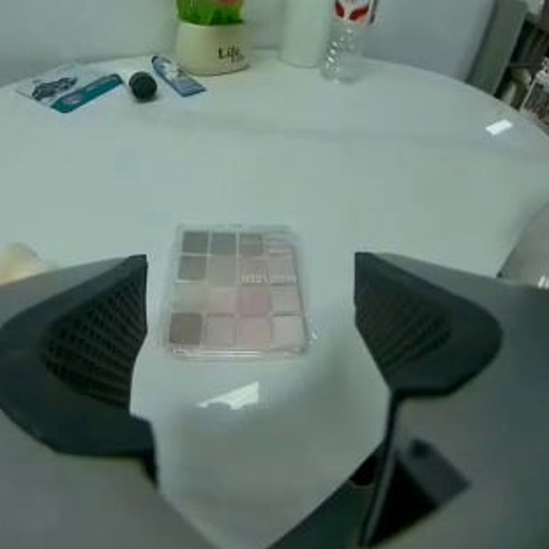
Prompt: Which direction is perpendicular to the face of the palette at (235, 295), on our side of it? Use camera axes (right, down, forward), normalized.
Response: [0.15, -0.42, -0.90]

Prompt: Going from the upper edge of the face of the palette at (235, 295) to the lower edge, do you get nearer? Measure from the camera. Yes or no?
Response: yes

